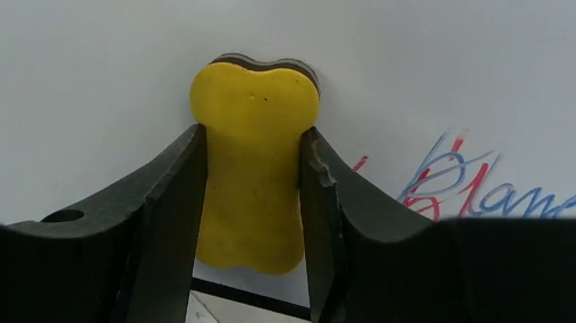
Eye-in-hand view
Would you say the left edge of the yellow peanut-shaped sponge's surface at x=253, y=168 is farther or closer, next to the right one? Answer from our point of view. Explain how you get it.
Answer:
Normal (right, down, forward): [-0.07, 0.44, -0.90]
Result: Farther
